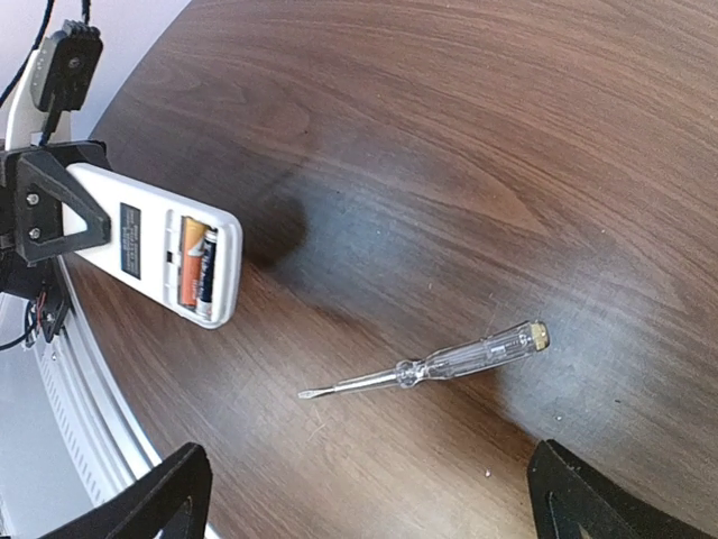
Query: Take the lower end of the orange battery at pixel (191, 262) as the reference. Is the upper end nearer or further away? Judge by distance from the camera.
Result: nearer
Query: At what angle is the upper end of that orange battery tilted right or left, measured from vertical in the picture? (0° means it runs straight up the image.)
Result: 5 degrees right
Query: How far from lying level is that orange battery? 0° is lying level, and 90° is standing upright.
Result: 27 degrees
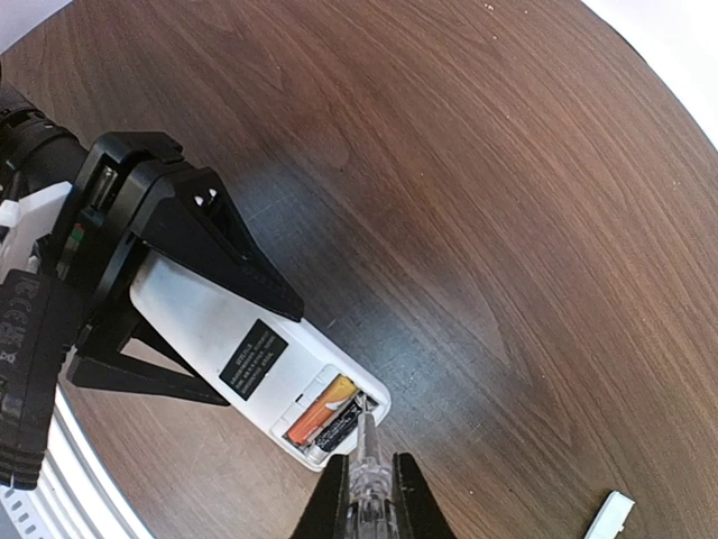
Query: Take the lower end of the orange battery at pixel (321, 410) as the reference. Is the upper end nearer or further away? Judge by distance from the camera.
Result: nearer
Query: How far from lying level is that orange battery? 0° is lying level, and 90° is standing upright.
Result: 21 degrees
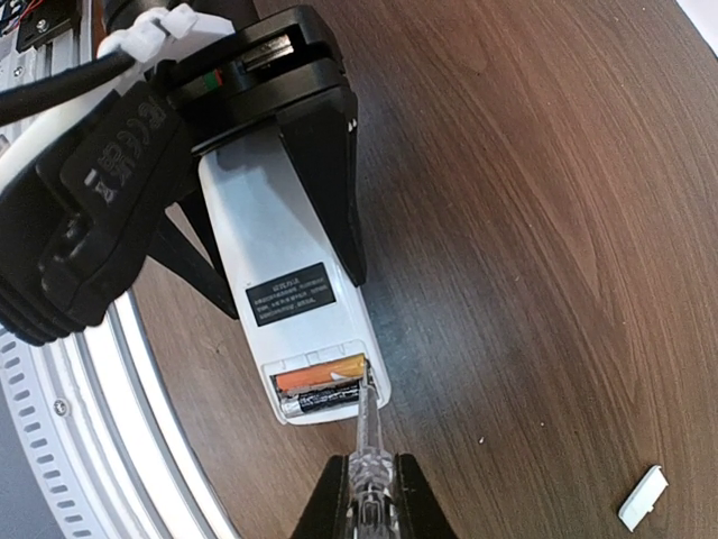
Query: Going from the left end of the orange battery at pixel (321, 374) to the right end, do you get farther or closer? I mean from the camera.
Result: closer
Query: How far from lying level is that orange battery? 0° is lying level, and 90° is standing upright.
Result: 17 degrees
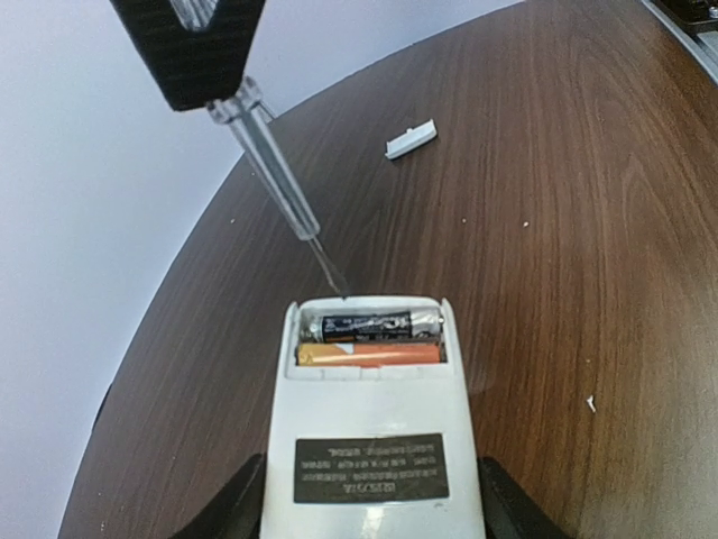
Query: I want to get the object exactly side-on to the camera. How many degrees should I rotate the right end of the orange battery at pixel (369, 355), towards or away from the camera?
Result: turn it 2 degrees away from the camera
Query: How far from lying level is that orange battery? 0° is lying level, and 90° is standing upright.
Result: 32 degrees
